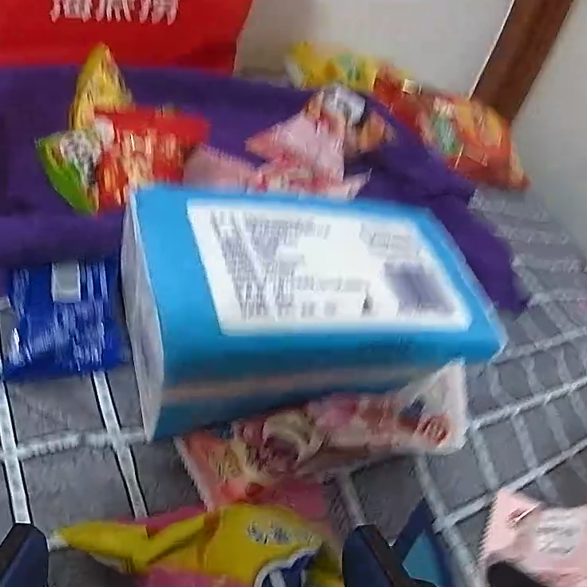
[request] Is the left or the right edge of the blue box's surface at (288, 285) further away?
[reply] Right
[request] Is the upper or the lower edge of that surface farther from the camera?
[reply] Upper
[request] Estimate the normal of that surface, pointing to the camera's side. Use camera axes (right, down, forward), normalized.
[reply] x=0.35, y=-0.64, z=-0.69
